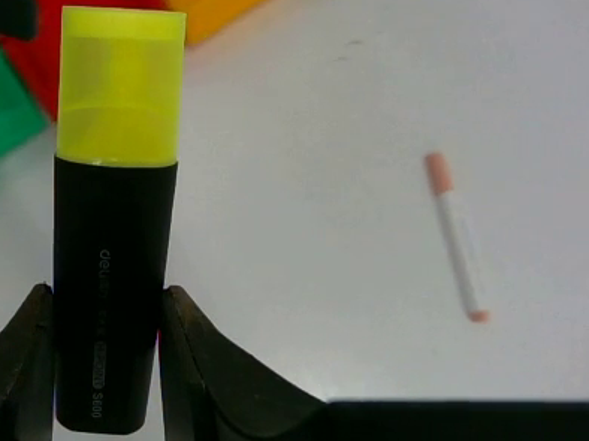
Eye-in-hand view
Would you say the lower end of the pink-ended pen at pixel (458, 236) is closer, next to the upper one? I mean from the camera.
yes

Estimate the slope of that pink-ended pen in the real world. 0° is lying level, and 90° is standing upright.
1°

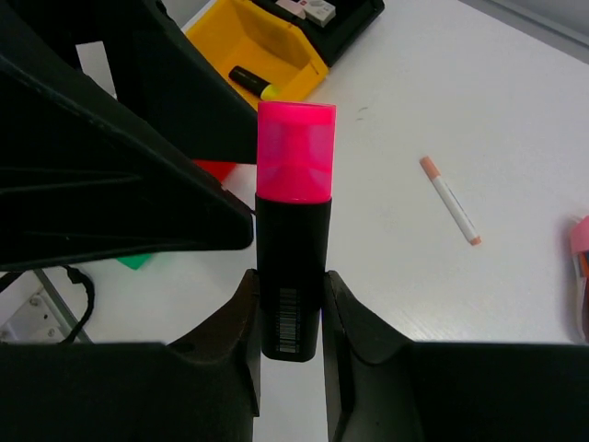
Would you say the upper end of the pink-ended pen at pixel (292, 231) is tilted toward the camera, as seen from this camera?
yes

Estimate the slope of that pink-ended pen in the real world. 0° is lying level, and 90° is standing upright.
36°

